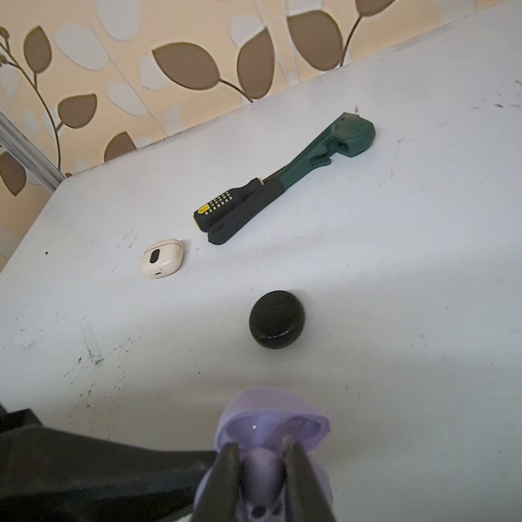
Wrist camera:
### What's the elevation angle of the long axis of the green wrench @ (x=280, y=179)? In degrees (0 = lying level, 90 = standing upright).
0°.

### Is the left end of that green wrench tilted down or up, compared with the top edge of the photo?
Down.

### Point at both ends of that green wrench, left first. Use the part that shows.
(x=200, y=231) and (x=370, y=119)

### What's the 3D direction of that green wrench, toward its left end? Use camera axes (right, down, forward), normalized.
(-0.85, 0.52, 0.00)

